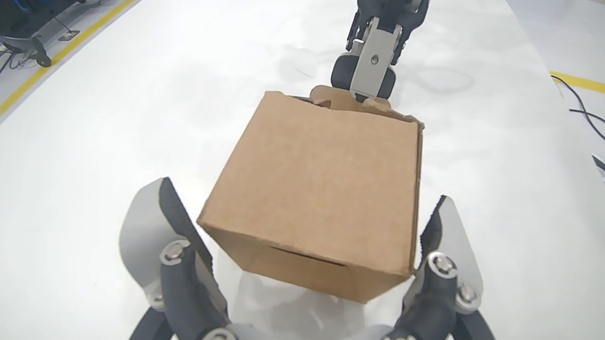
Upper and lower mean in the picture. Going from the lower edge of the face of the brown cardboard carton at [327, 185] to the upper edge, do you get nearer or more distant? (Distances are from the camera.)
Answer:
More distant
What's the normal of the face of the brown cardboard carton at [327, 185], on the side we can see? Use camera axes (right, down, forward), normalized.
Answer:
x=0.00, y=-0.60, z=-0.80
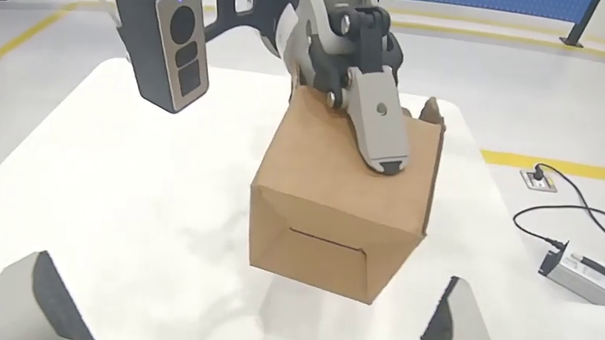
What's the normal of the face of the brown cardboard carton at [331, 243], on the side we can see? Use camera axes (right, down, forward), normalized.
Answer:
x=-0.28, y=0.65, z=-0.71
